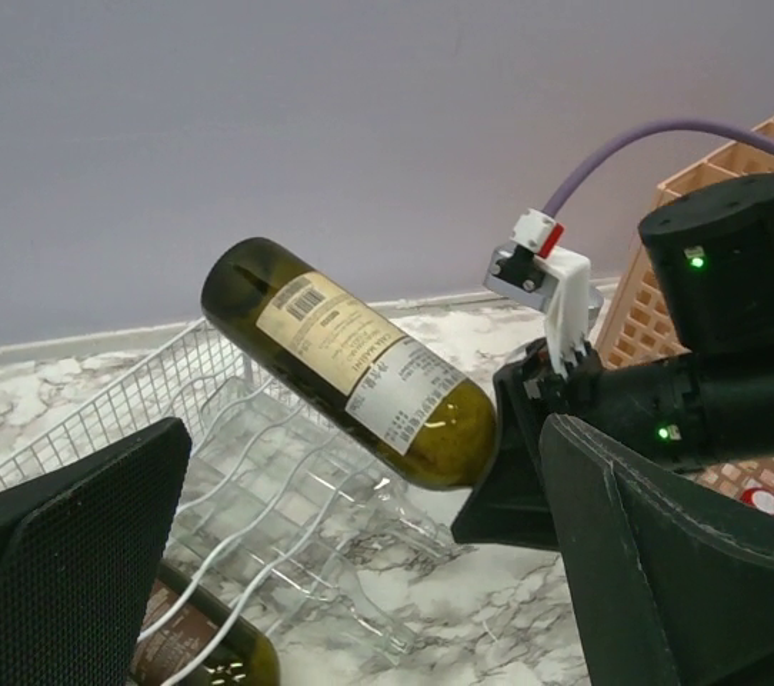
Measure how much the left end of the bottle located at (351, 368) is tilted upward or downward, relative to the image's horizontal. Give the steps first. Ends: left (215, 264); right (485, 470)
Result: upward by 37°
